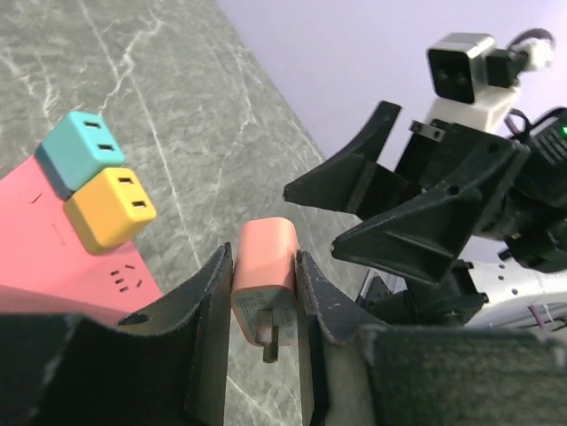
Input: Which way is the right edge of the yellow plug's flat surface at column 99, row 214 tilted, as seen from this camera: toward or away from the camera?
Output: Toward
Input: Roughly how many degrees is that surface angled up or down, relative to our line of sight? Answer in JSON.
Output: {"direction": "down", "degrees": 7}
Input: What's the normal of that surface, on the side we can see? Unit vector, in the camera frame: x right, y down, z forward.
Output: x=-0.26, y=0.09, z=-0.96
